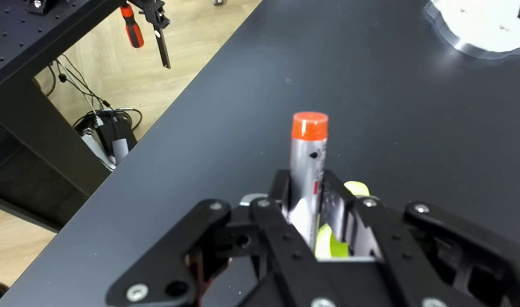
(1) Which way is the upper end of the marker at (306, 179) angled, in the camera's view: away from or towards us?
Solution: Towards us
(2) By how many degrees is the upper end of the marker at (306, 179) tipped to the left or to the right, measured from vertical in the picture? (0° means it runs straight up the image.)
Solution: 7° to the right
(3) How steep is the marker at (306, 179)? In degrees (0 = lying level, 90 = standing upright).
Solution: 42°
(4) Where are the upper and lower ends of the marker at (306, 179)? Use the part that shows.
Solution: (314, 112) and (299, 247)
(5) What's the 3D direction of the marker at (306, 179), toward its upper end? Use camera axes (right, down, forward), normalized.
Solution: (0.07, -0.96, -0.28)
